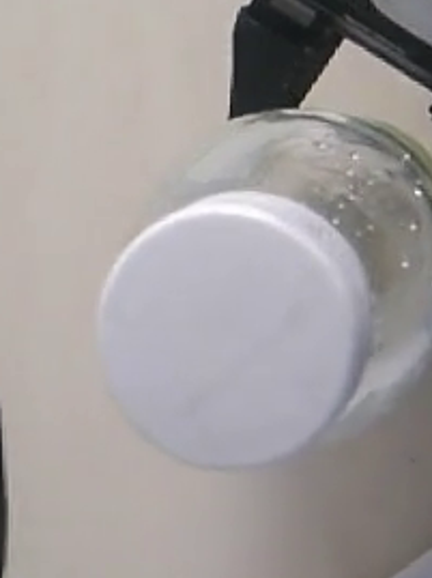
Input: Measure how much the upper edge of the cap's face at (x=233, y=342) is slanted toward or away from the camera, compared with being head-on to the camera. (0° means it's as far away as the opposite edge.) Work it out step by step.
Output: Normal (right, down, forward): [-0.32, 0.06, -0.94]
Result: Toward by 7 deg.
